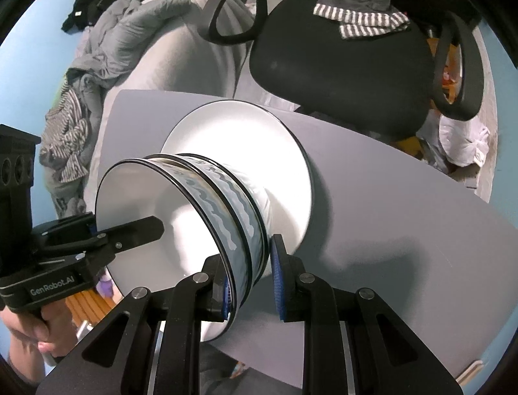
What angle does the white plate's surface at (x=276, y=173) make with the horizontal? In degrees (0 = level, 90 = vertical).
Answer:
7°
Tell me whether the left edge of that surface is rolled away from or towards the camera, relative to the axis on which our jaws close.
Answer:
Away from the camera
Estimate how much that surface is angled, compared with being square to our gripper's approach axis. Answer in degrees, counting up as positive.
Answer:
8
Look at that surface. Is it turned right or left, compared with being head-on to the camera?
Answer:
Left
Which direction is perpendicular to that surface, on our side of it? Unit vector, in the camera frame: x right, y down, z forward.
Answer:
[-0.47, 0.13, -0.88]
